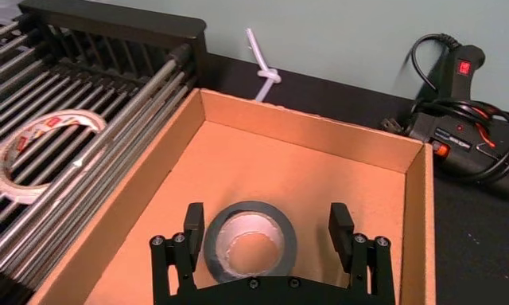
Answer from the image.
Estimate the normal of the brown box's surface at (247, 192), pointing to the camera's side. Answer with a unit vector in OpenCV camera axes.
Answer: (-0.04, -0.62, -0.78)
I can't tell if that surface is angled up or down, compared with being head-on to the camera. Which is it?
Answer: up
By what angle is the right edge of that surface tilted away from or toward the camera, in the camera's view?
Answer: toward the camera by 4 degrees
